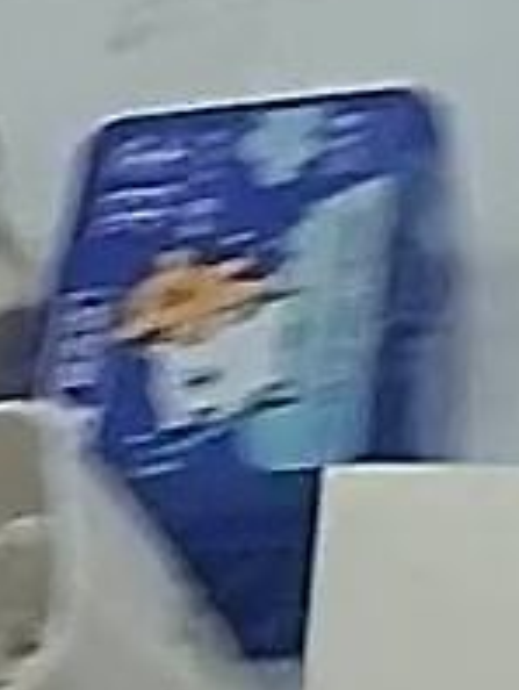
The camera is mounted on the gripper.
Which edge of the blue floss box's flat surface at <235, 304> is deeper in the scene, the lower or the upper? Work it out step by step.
Normal (right, down, forward): [-0.23, -0.71, -0.67]
Result: The upper edge

